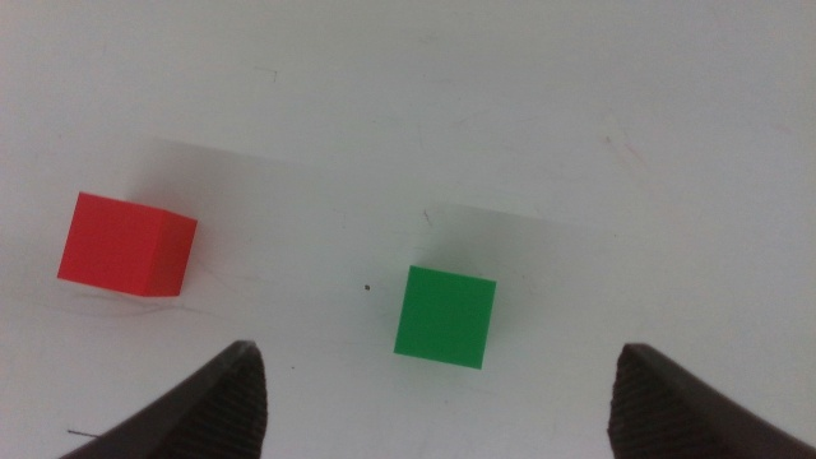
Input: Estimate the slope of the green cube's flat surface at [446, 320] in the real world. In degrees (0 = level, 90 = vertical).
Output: 1 degree
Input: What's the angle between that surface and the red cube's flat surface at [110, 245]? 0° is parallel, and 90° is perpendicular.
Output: 10 degrees
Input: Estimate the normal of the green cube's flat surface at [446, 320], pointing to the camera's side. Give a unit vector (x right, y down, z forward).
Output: (0.02, -0.10, -0.99)
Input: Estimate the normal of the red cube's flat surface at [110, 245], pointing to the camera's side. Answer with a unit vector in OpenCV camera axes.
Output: (0.14, 0.01, -0.99)
